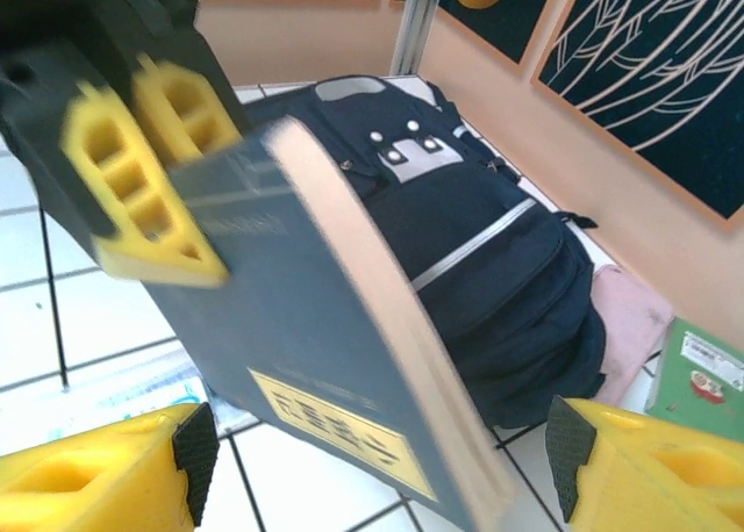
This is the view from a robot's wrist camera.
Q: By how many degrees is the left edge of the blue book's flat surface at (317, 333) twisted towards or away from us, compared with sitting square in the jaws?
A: 39° away from us.
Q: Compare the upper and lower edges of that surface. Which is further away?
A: The lower edge.
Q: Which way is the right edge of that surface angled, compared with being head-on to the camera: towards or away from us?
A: Towards us.
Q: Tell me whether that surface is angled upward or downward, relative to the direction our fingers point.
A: Downward.
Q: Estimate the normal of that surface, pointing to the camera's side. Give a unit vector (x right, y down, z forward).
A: [-0.62, 0.57, -0.54]
